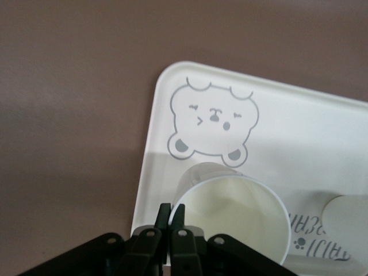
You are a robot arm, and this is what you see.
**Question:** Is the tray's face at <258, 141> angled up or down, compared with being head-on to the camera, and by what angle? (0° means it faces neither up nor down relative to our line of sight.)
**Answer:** down by 5 deg

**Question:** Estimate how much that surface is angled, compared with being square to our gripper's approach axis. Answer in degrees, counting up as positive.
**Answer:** 1

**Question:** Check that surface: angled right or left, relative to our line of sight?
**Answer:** right

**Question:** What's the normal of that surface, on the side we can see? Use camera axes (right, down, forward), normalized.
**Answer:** (0.13, 0.06, -0.99)

